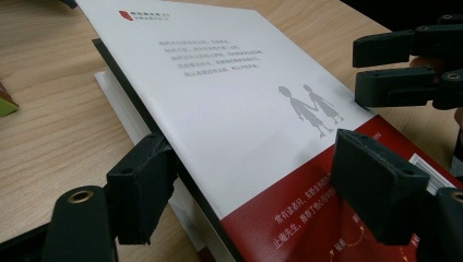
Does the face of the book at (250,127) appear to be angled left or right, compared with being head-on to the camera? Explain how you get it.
Normal (right, down, forward): (0.34, -0.60, -0.73)
Result: Right.
